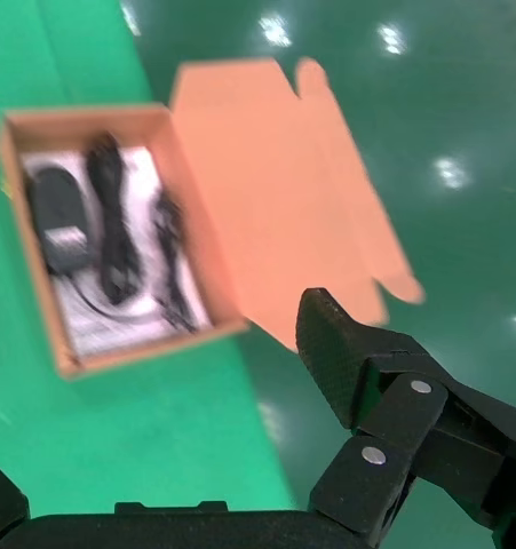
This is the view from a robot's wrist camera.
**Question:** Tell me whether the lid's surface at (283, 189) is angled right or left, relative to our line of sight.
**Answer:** right

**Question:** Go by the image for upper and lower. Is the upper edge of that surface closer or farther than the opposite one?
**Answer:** farther

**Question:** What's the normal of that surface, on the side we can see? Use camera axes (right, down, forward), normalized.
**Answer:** x=0.56, y=-0.29, z=-0.78

